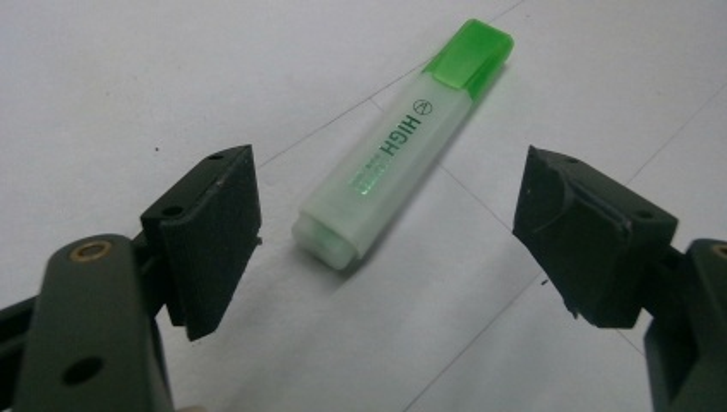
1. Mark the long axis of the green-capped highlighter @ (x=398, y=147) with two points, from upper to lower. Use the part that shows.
(x=496, y=25) and (x=312, y=255)
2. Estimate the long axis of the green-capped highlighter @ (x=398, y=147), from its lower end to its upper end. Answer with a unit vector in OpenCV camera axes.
(0.57, -0.73, 0.38)
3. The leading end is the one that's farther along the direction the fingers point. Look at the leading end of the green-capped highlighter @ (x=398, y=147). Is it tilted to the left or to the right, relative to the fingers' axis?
right
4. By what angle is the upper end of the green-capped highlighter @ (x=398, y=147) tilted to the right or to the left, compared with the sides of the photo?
39 degrees right
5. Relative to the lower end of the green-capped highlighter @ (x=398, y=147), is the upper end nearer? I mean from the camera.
no
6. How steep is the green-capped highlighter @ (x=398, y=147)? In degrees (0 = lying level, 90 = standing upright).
1 degree
